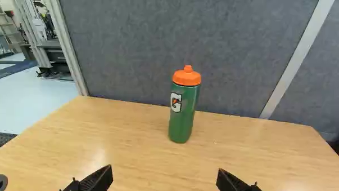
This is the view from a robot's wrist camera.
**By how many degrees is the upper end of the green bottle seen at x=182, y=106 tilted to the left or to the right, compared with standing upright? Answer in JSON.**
{"direction": "none", "degrees": 0}

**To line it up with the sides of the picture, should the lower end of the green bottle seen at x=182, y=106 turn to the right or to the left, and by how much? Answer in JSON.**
{"turn": "right", "degrees": 8}

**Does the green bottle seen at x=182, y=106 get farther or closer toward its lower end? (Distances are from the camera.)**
farther

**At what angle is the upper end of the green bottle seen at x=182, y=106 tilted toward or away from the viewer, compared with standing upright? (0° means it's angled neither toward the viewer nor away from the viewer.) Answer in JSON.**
{"direction": "away", "degrees": 1}

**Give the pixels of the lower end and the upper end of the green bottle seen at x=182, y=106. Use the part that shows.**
x=177, y=142 and x=188, y=65

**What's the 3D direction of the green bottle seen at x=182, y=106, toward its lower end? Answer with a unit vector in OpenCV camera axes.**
[-0.06, 0.92, 0.39]

